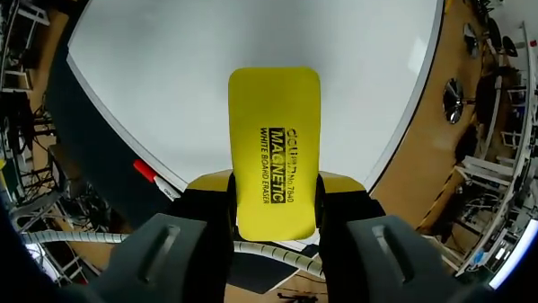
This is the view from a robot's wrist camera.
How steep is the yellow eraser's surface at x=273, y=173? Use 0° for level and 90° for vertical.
3°
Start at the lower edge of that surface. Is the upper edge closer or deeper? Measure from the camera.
Closer
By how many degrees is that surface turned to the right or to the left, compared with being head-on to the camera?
1° right
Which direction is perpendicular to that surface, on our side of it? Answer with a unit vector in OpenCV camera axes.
(-0.01, 0.24, -0.97)
